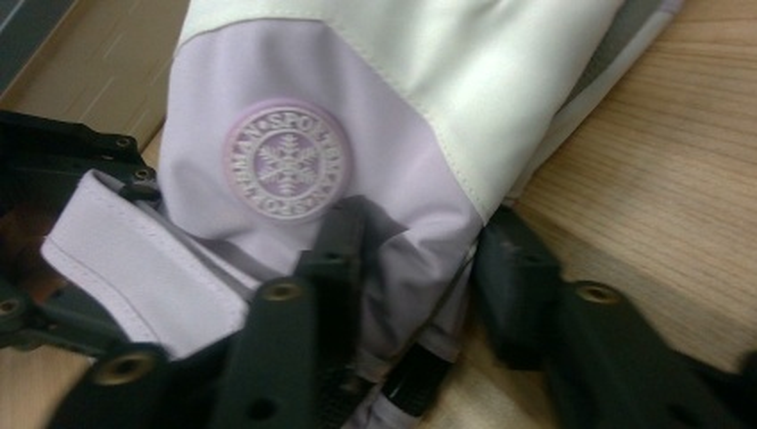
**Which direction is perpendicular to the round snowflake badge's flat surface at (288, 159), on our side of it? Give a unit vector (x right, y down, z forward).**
[0.11, 0.28, -0.95]

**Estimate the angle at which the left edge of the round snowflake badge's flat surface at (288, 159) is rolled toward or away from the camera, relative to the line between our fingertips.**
6 deg toward the camera

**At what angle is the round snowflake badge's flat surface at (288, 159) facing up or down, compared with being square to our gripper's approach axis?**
2 deg up

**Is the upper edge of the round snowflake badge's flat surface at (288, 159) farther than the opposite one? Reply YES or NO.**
NO

